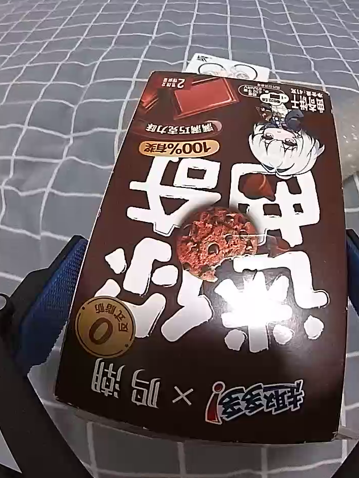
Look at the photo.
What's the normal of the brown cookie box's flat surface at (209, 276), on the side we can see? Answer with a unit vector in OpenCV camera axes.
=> x=-0.09, y=-0.36, z=-0.93
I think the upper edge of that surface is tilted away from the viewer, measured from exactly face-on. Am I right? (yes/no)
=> yes
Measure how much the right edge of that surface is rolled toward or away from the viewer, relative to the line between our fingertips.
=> 1 degree toward the viewer
